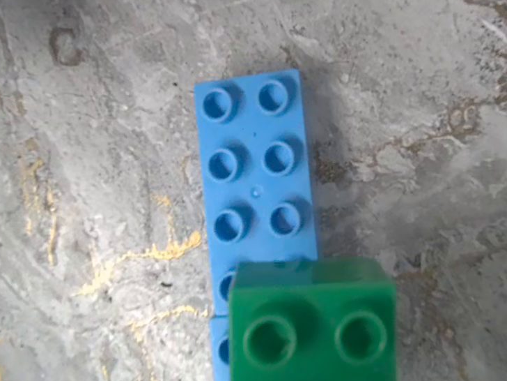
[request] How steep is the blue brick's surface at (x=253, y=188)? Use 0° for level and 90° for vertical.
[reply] 4 degrees
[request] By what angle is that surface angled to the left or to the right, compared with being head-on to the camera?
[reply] 9 degrees to the left
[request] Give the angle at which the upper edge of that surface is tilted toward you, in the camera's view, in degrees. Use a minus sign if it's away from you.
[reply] -3
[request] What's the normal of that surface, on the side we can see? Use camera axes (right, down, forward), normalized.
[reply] (-0.15, -0.04, -0.99)
